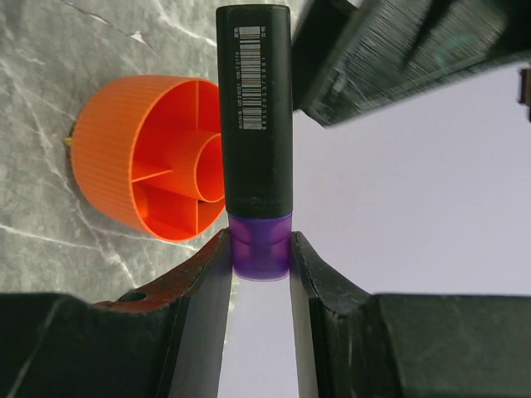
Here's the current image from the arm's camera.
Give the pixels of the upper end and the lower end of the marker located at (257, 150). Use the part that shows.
(252, 5) and (261, 280)
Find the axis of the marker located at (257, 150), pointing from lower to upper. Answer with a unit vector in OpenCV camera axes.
(-0.03, -0.94, -0.33)
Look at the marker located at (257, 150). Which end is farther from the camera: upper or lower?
lower
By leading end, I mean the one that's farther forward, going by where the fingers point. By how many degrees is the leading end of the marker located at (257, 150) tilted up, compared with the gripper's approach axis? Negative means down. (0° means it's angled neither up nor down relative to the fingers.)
59
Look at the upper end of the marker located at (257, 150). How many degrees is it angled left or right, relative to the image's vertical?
2 degrees left
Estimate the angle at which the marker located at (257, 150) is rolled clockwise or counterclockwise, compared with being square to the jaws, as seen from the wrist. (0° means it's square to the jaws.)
1 degree counterclockwise
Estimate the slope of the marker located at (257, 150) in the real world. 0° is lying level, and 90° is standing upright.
4 degrees
